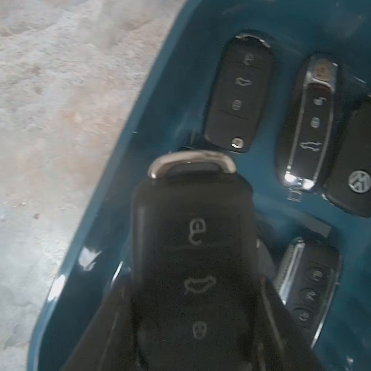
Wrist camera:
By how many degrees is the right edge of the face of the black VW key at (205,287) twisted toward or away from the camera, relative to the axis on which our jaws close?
2° away from the camera

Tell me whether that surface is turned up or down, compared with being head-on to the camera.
Down

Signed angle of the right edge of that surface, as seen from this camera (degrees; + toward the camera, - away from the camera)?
-5

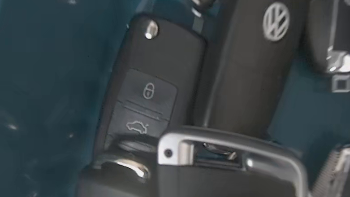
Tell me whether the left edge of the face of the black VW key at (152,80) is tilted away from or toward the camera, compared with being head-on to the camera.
Away from the camera

